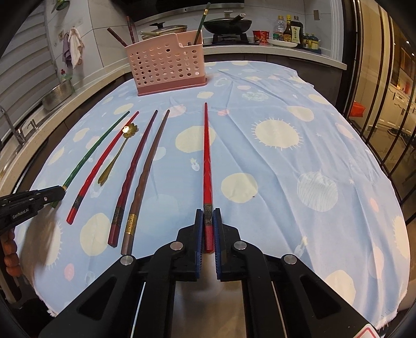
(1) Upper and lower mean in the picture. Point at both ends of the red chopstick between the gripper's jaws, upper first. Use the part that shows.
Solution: (206, 102) and (209, 253)
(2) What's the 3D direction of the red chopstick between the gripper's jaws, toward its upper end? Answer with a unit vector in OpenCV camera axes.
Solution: x=-0.02, y=-0.71, z=0.71
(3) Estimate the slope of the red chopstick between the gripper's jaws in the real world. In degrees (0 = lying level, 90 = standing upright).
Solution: 2°
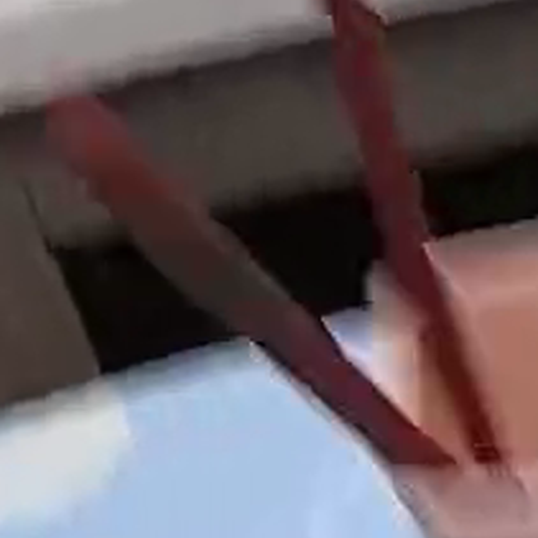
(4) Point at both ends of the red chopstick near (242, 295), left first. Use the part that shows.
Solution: (52, 105) and (444, 476)
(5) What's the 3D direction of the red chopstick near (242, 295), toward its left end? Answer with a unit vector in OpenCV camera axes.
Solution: x=-0.60, y=-0.55, z=-0.58
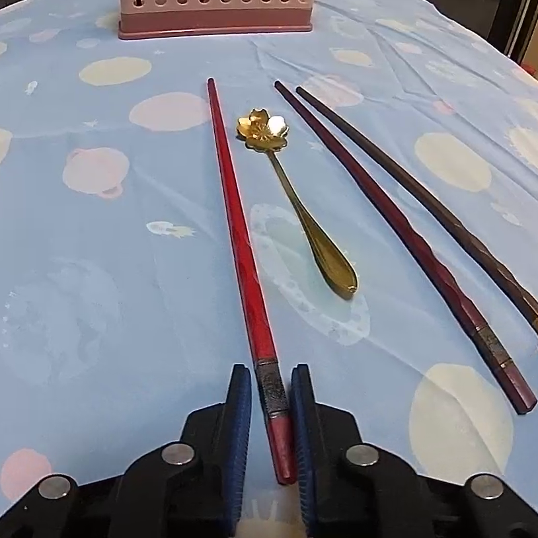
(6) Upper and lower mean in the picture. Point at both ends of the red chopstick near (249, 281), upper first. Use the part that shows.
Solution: (210, 79) and (292, 483)
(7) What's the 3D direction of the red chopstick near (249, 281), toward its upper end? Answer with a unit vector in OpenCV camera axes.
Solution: x=-0.19, y=-0.78, z=0.60
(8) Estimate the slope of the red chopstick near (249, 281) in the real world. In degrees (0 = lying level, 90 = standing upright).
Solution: 0°
